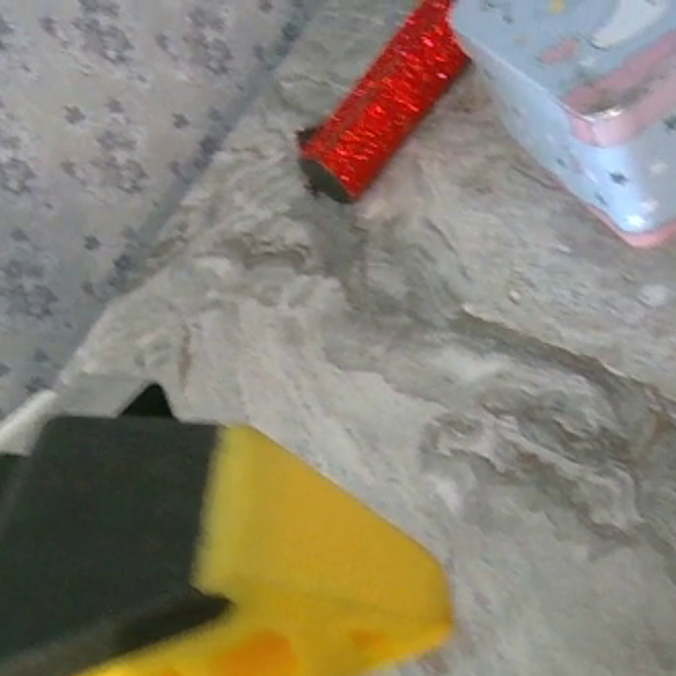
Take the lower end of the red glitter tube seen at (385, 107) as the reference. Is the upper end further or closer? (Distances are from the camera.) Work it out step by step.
Ends: upper (462, 14); lower (314, 192)
Axis, lower to upper (right, down, forward): [0.64, -0.76, 0.15]
Result: further
